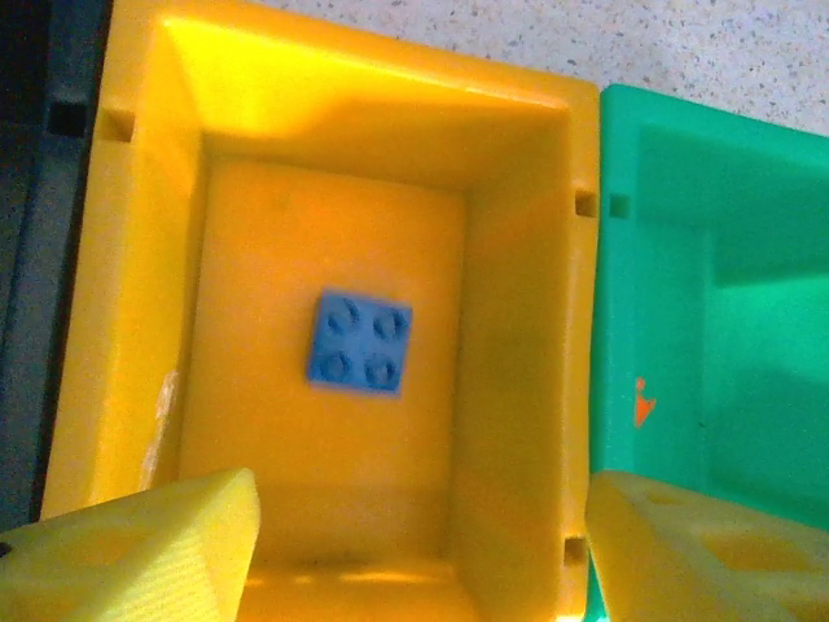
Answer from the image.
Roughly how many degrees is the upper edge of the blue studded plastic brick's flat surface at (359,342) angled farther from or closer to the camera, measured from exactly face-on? Closer to the camera by 6 degrees.
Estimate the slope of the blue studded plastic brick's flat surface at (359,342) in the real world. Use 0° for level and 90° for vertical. 8 degrees.
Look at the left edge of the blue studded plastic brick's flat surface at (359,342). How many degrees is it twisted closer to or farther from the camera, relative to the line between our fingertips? Closer to the camera by 11 degrees.
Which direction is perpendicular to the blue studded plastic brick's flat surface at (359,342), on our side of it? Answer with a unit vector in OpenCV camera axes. x=0.18, y=0.04, z=-0.98
